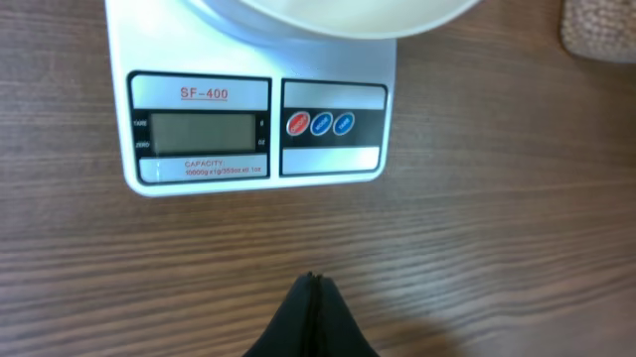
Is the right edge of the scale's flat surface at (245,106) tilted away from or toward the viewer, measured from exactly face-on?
away
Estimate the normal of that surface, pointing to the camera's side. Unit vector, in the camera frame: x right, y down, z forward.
x=0.38, y=0.27, z=-0.89
